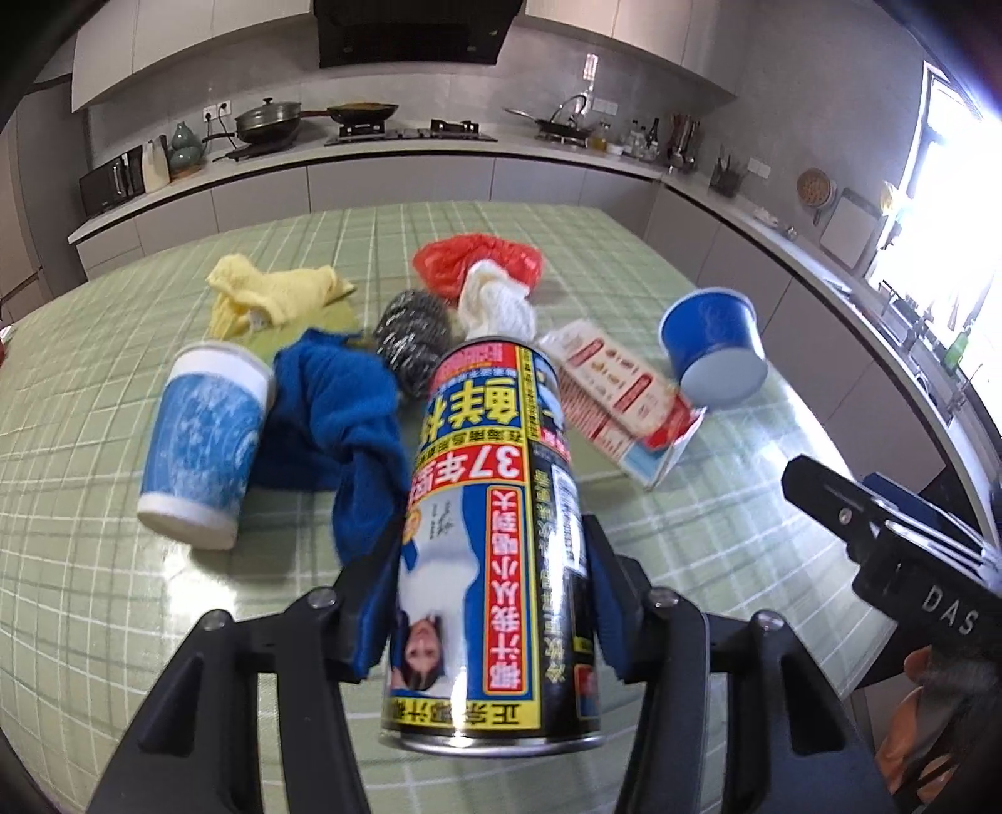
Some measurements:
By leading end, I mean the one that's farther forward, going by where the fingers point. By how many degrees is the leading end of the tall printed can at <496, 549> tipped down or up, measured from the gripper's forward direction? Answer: Up by 34°.
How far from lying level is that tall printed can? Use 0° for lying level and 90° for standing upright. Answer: 1°.
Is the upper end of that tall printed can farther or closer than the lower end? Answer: Farther.
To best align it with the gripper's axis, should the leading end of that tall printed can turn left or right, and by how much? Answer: 0°.
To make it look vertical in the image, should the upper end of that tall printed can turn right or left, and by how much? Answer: Turn it right by 1°.
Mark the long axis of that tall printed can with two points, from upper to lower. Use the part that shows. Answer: <493, 337> and <498, 756>
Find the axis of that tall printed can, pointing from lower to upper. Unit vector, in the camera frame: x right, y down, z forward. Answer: [-0.02, -0.72, 0.69]
